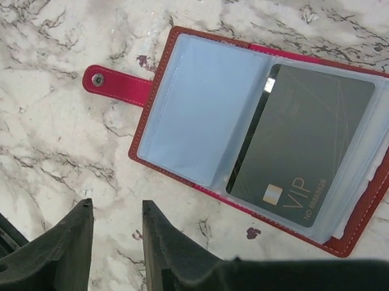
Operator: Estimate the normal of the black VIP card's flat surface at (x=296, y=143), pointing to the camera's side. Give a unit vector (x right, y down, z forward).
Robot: [-0.37, -0.03, -0.93]
